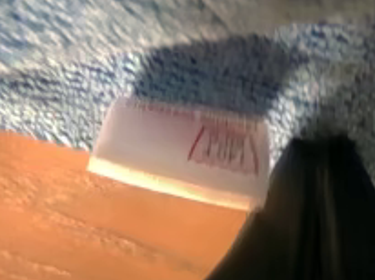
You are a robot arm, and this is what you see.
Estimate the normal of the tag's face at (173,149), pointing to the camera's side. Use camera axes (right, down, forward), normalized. (0.00, -0.44, -0.90)
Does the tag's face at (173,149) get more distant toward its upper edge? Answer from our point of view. yes
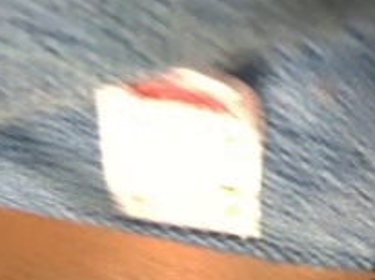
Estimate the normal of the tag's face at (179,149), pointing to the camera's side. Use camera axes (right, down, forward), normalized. (-0.35, 0.66, -0.67)
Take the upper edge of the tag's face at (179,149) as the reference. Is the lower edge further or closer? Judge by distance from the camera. further
